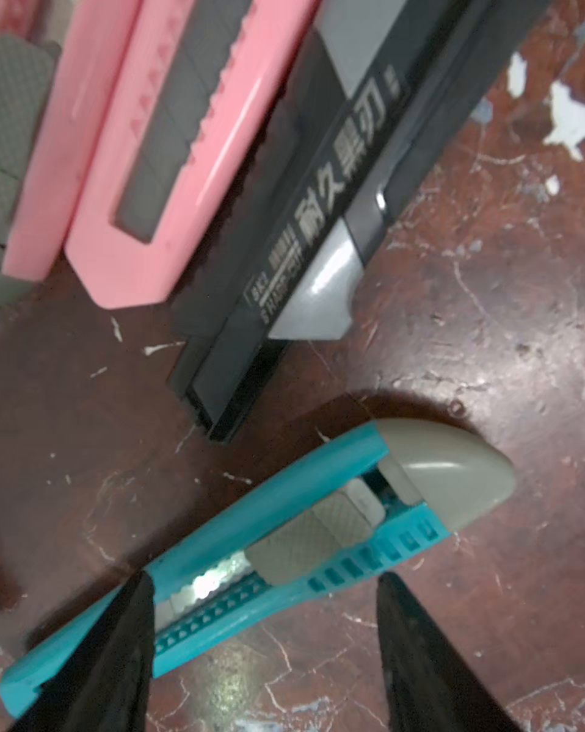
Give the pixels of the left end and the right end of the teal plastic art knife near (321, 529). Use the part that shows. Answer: (141, 626) and (493, 437)
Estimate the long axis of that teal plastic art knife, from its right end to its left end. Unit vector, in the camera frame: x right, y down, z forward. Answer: [-0.82, 0.52, 0.22]
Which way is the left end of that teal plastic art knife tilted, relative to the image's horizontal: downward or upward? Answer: down
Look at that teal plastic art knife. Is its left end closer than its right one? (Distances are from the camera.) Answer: no
